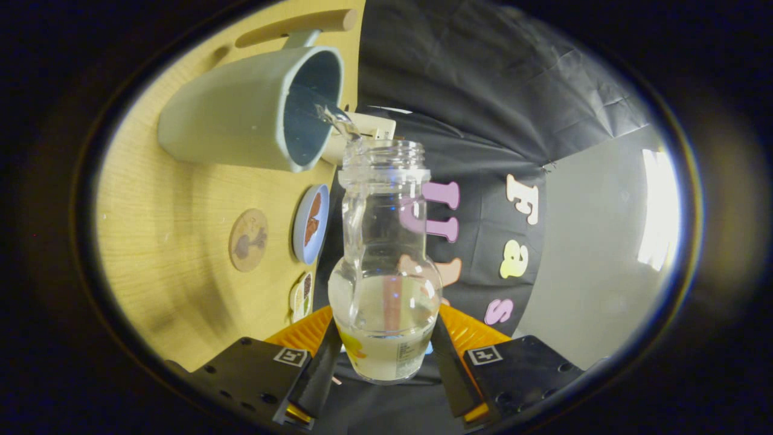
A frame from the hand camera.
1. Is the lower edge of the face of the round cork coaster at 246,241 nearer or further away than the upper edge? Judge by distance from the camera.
Further away.
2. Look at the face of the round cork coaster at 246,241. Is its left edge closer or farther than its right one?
Closer.
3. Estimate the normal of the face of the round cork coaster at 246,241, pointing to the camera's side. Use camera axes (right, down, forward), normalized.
(0.98, 0.18, 0.01)
